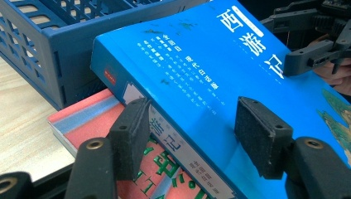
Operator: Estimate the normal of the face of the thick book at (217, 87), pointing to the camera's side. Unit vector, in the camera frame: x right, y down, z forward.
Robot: (0.36, -0.50, -0.79)
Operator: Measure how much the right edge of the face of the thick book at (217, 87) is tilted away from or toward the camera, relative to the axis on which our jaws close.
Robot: Away by 21 degrees
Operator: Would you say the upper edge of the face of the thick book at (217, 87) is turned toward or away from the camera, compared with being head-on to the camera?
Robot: Away
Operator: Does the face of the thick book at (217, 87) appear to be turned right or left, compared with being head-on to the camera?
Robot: Right
